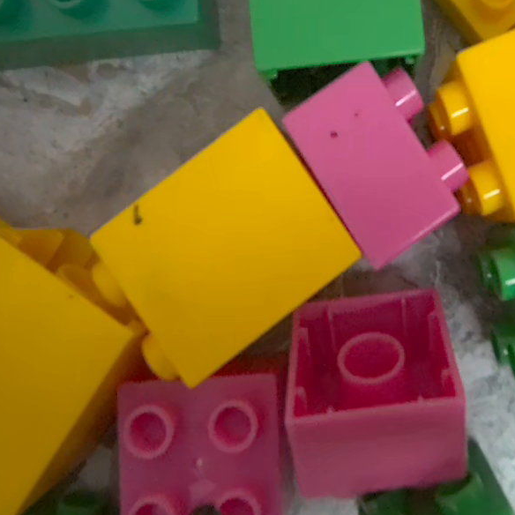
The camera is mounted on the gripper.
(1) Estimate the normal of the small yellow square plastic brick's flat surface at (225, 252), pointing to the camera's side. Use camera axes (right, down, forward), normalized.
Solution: [-0.18, 0.08, -0.98]
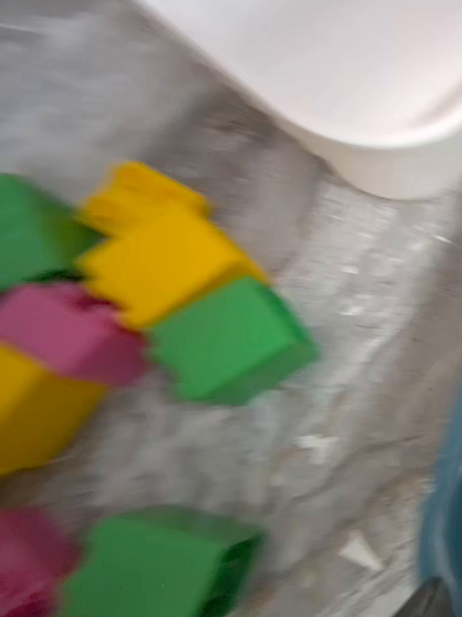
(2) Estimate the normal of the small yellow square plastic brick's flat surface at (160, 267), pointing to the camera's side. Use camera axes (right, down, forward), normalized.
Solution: [-0.43, -0.24, -0.87]
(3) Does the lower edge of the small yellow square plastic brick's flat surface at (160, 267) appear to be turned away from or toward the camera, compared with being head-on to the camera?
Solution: toward
